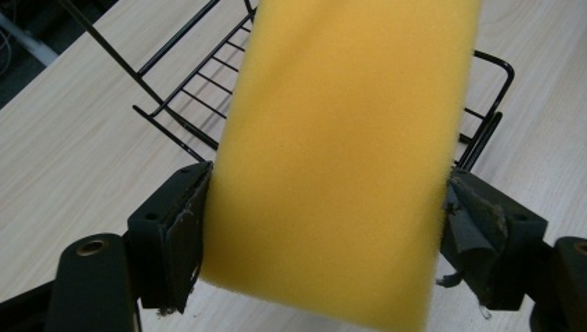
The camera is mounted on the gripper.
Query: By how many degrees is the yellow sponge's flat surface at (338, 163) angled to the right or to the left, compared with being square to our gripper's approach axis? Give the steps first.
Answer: Normal (right, down, forward): (-0.08, -0.07, -0.99)
Fingers: (0.00, -0.30, 0.95)
Result: to the left by 5 deg
